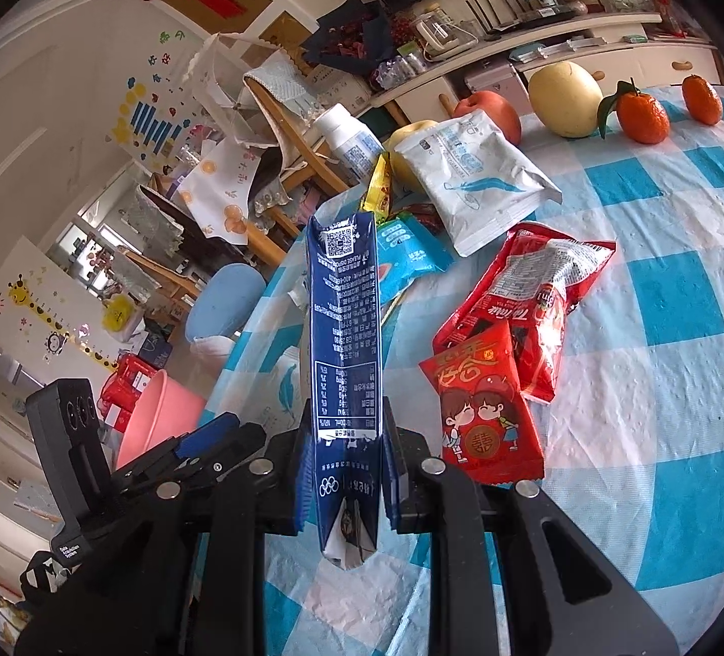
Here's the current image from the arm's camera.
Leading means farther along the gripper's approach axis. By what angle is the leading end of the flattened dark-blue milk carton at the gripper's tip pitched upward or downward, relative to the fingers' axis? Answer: Up by 66°
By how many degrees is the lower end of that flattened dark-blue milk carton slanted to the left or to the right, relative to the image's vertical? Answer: Right by 1°
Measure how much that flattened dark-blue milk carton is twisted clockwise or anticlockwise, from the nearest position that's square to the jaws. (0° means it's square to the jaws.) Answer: Anticlockwise by 1°
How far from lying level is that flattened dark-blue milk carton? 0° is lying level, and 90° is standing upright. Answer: 27°
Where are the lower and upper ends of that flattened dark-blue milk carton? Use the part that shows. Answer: (348, 569) and (343, 210)
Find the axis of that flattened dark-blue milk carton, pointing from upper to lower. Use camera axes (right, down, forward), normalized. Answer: [0.02, 0.99, -0.16]
